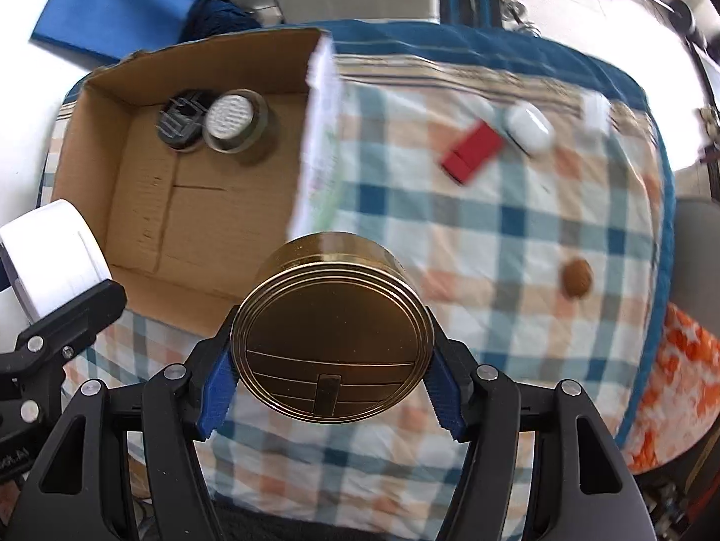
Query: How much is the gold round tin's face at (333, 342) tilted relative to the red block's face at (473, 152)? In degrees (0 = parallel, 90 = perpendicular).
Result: 19 deg
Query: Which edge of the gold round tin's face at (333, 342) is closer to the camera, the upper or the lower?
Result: the upper edge
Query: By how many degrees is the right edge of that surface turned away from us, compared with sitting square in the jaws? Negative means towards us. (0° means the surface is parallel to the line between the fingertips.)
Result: -2
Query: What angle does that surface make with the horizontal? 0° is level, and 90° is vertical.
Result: 19 deg
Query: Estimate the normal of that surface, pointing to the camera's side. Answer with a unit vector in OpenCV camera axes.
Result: [0.06, 0.34, -0.94]
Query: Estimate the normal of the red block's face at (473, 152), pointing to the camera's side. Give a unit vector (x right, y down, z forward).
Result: [-0.11, 0.07, -0.99]
